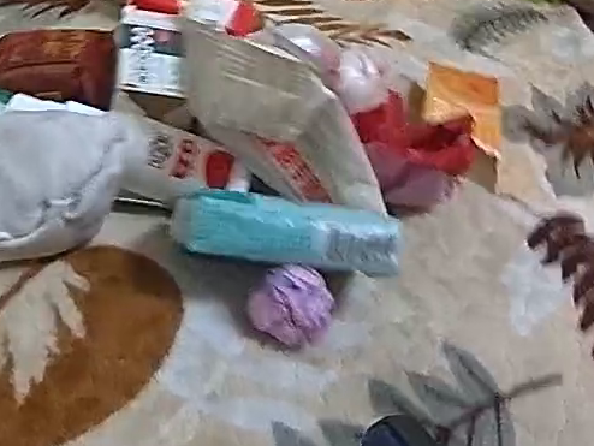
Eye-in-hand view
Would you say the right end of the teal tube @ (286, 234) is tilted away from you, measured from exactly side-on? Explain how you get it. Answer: Ends: right (401, 250); left (171, 217)
Axis, left to right (right, down, forward): [0.95, 0.14, 0.28]
Result: yes
